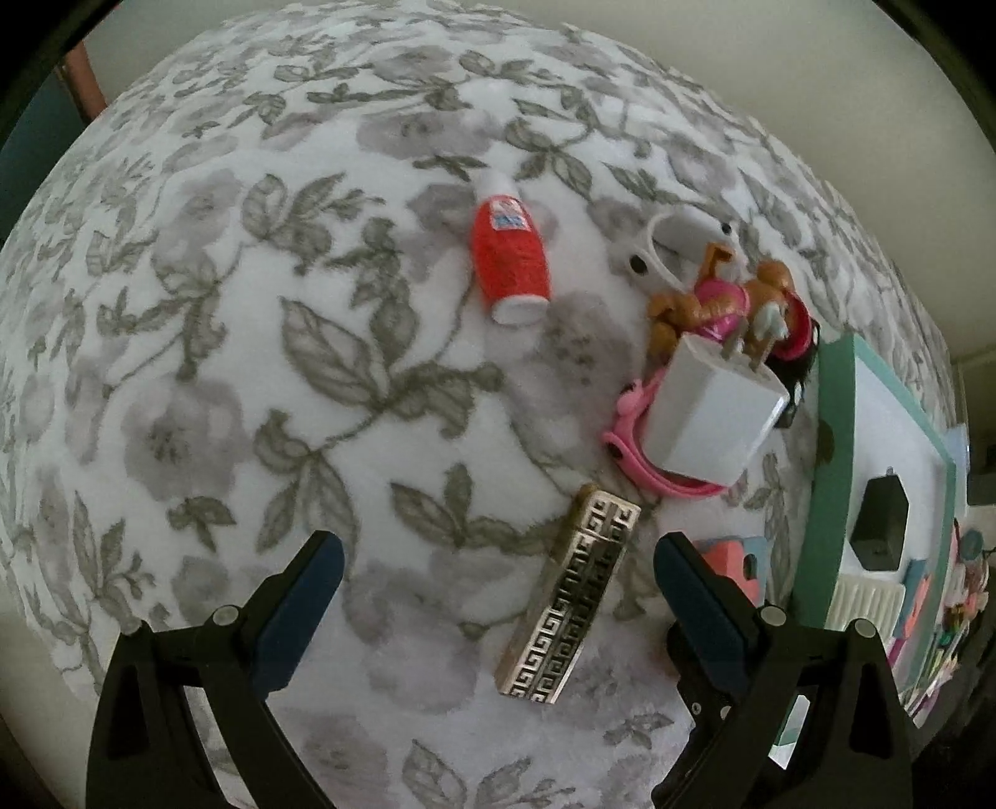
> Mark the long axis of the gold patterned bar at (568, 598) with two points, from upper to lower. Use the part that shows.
(611, 490) and (518, 701)
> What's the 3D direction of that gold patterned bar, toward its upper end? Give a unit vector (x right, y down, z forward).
(0.39, -0.88, 0.28)
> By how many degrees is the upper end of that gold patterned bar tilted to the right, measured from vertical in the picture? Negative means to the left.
24
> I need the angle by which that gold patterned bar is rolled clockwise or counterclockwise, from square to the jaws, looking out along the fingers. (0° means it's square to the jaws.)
25 degrees clockwise.
